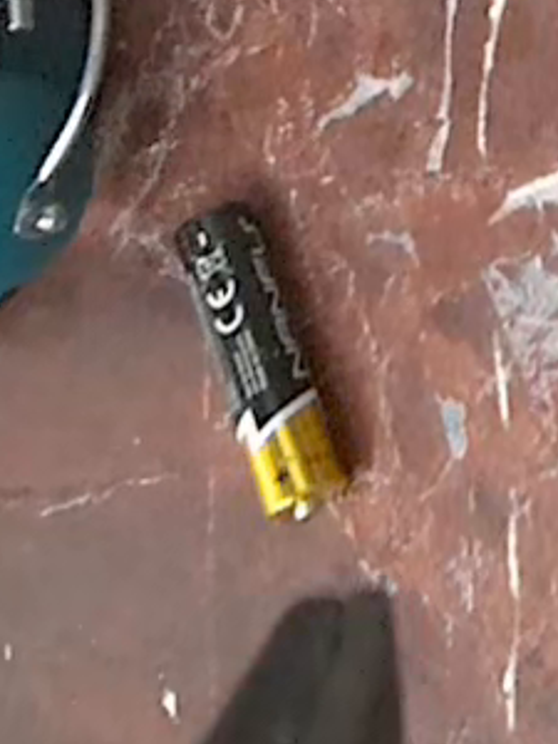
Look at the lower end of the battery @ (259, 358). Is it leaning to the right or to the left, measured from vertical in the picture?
right

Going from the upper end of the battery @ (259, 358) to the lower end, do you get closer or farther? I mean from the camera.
closer

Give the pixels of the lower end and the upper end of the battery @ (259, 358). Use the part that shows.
(310, 512) and (209, 211)

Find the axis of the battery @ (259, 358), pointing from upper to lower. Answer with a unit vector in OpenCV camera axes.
(0.37, 0.89, -0.28)

